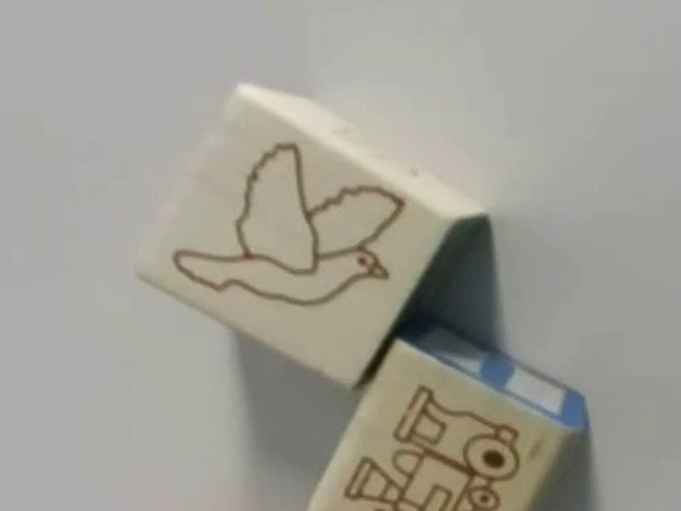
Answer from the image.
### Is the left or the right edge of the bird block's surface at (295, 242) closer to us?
the right edge

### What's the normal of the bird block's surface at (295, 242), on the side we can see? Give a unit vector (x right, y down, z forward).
x=-0.26, y=0.09, z=-0.96

